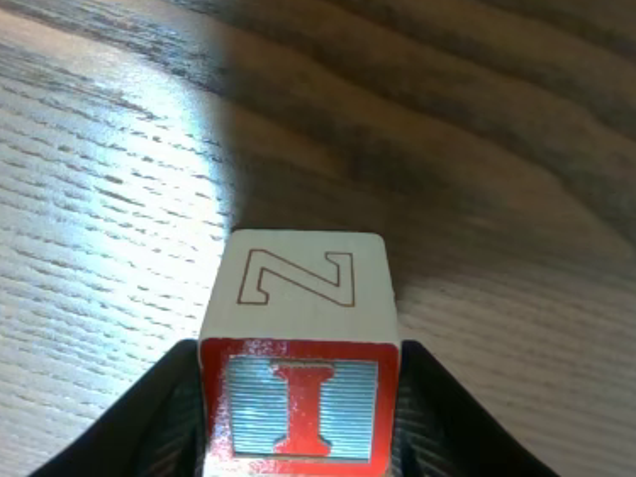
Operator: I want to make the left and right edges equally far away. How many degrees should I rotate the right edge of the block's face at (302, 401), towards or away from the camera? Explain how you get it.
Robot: Normal (right, down, forward): (0.00, 0.42, -0.91)
Result: turn it away from the camera by 2 degrees
